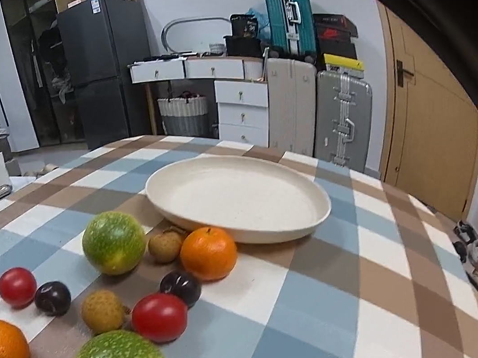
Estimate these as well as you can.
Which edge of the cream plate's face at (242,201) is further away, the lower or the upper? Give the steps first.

Normal (right, down, forward): x=0.05, y=-0.92, z=-0.38
Result: Upper.

